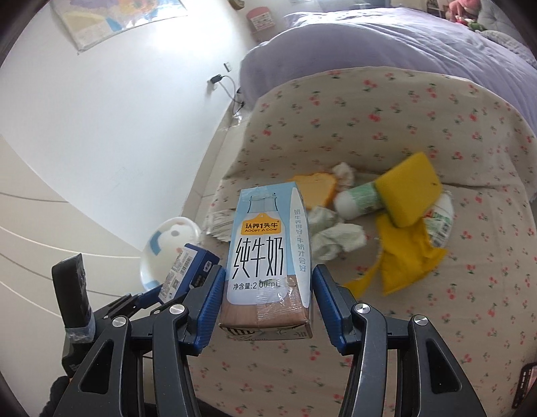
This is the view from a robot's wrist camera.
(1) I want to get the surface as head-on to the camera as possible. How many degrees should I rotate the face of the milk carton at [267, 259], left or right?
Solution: turn it 12° right
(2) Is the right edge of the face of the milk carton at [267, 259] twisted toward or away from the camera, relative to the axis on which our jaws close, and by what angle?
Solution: 10° toward the camera
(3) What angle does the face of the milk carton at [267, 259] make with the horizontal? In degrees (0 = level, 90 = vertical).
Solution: 14°
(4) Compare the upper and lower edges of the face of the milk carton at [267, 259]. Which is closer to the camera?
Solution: the lower edge
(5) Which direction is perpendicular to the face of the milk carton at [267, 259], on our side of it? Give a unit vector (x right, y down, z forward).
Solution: (-0.18, -0.65, -0.74)
